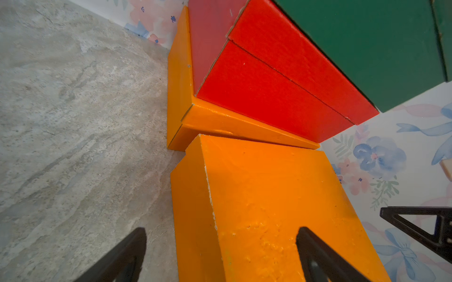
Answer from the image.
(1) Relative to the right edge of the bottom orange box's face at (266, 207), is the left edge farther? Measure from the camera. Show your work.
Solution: Normal (right, down, forward): x=0.55, y=-0.47, z=-0.68
Result: no
